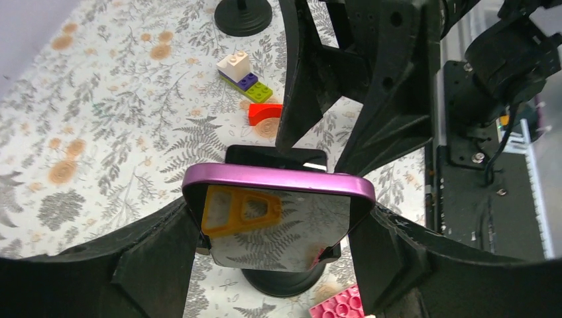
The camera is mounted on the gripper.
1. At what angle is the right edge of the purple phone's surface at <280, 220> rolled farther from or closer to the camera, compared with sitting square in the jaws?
1° closer
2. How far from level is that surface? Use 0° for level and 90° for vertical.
80°
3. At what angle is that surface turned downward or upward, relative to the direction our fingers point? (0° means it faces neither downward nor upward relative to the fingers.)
4° down
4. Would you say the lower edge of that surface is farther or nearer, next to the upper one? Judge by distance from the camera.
farther
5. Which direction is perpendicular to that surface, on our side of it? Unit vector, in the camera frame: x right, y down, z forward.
(-0.02, 0.80, -0.59)
